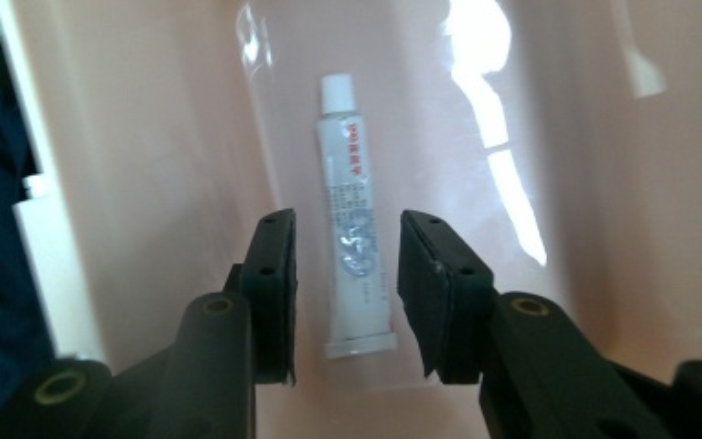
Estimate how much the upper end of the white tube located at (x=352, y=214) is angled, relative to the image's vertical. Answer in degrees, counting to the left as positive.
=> 7
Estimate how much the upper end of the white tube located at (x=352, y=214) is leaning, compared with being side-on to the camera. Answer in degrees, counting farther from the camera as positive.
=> -7
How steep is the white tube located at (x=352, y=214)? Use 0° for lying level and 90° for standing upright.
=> 0°
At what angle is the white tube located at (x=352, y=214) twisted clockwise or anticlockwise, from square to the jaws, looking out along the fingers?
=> Anticlockwise by 8°
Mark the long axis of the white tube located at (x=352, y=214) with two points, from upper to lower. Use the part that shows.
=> (x=335, y=75) and (x=368, y=354)
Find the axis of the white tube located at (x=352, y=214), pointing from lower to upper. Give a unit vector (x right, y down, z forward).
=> (-0.11, -0.99, -0.12)
